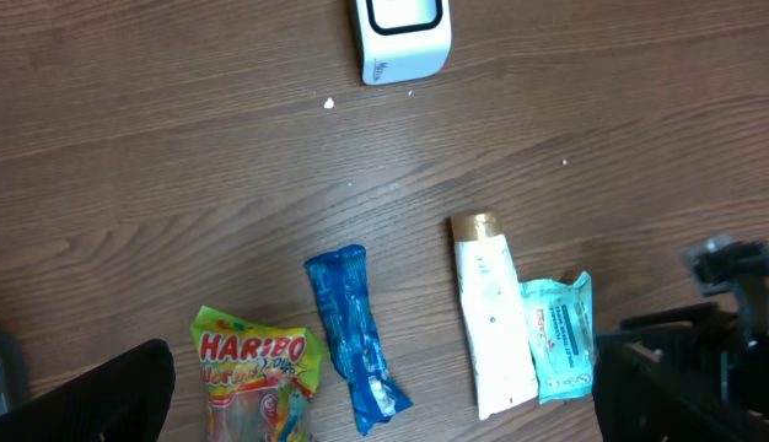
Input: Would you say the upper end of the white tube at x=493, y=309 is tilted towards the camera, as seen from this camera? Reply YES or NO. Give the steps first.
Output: Ends: upper x=476, y=212; lower x=511, y=417
Axis, lower to upper (right, down, forward): (-0.20, -0.97, -0.14)
Result: YES
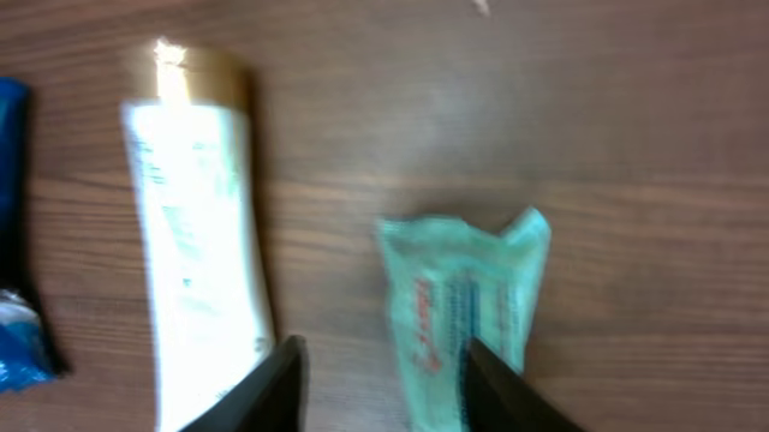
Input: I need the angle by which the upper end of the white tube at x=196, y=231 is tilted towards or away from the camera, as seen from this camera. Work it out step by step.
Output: Ends: upper x=171, y=42; lower x=223, y=417
Axis, lower to upper (right, down, forward): (-0.03, -0.98, -0.22)
Result: 15° towards
